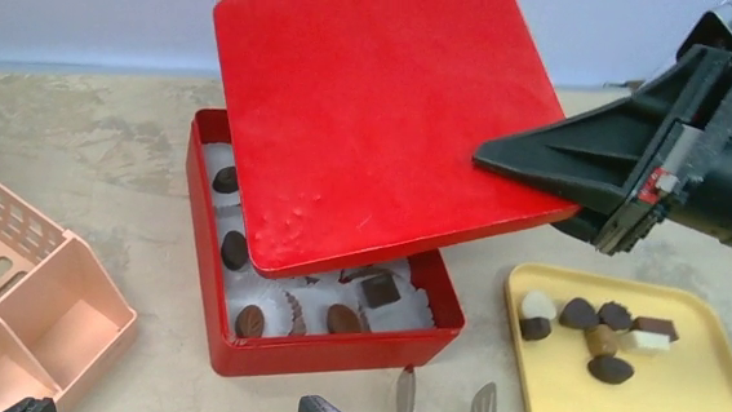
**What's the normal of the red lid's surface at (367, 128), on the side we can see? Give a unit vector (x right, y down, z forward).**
(0.10, -0.48, -0.87)

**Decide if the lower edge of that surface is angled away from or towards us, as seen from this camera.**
Towards.

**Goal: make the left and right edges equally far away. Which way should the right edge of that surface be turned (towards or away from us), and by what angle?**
Turn it 6° towards us.

